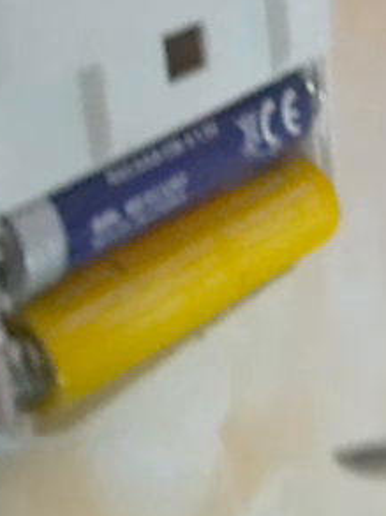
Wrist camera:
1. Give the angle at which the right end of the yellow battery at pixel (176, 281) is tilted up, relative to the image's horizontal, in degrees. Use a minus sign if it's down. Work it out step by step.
Ends: right (332, 185); left (14, 381)
Result: 32
